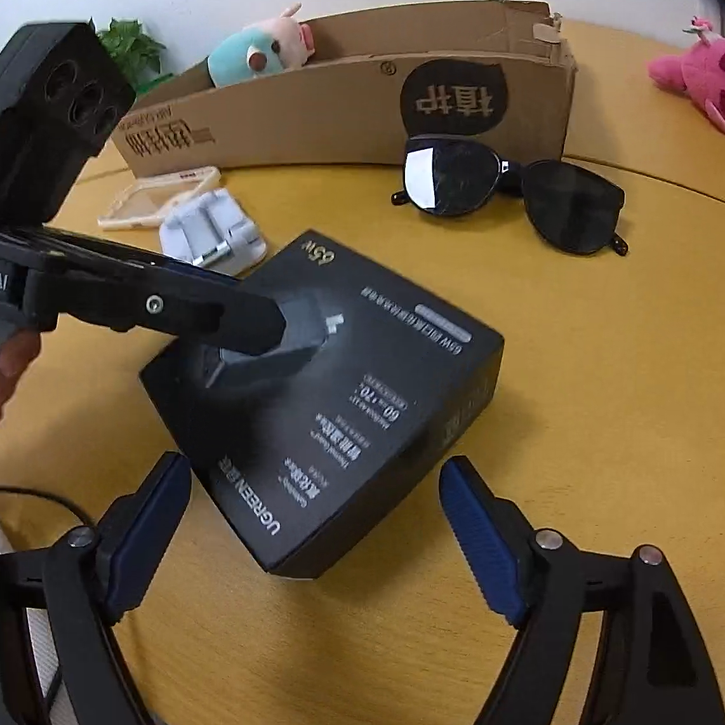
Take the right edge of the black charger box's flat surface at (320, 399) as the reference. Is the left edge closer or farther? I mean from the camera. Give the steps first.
Normal (right, down, forward): (-0.25, -0.47, -0.85)
Result: Farther.
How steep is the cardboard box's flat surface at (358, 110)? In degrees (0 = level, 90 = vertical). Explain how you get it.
Normal (right, down, forward): (-0.38, 0.84, -0.38)
Up: (-0.20, -0.52, -0.83)
Result: 88 deg.
